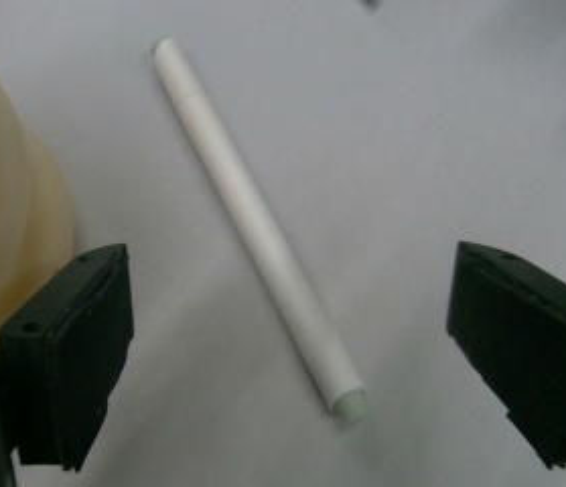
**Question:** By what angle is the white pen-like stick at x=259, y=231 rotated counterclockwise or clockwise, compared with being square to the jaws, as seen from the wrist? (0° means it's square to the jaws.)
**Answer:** counterclockwise by 30 degrees

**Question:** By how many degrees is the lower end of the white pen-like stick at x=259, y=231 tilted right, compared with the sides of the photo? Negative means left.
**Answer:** 28

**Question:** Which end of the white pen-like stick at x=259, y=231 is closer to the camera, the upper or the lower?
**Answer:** the lower end

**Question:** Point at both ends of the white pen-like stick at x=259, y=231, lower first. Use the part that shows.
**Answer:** x=356, y=419 and x=160, y=42

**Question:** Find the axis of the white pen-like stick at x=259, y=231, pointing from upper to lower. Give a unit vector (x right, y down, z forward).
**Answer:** (0.46, 0.86, -0.22)

